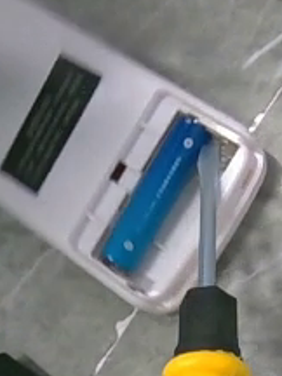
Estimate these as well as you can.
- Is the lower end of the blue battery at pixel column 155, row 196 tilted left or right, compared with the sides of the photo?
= left
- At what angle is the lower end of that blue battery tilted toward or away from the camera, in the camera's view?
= 2° toward the camera
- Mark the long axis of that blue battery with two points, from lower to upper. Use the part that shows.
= column 113, row 267 and column 198, row 122
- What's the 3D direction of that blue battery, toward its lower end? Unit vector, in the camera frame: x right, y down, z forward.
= (-0.52, 0.85, -0.04)
